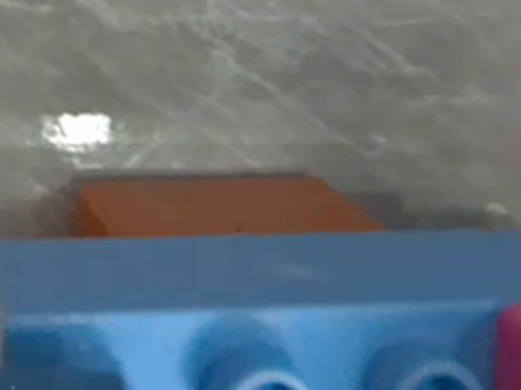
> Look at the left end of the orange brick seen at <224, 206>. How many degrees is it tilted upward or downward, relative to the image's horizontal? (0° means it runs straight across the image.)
0°
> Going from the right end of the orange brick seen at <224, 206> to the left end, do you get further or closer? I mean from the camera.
closer
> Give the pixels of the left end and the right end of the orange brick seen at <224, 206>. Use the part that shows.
<75, 206> and <380, 207>
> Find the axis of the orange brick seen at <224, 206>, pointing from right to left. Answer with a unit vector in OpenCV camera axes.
[-0.96, 0.02, -0.27]
